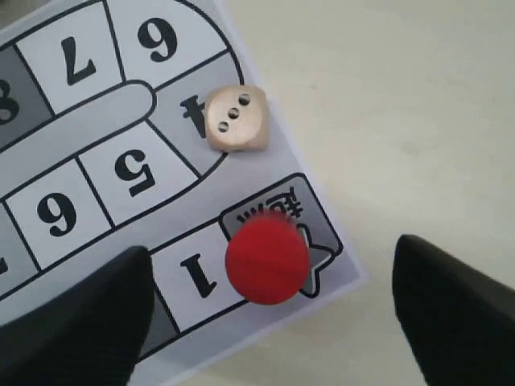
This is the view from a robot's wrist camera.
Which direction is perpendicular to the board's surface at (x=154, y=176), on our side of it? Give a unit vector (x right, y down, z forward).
x=-0.03, y=0.03, z=-1.00
